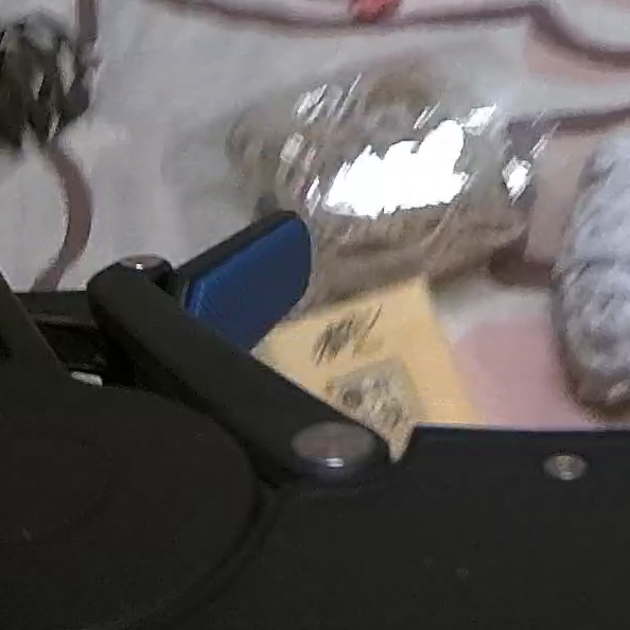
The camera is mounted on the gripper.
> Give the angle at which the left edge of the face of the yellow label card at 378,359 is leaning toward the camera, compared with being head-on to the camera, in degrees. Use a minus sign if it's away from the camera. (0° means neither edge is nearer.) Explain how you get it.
Normal (right, down, forward): x=-0.23, y=-0.48, z=-0.85
Result: -11
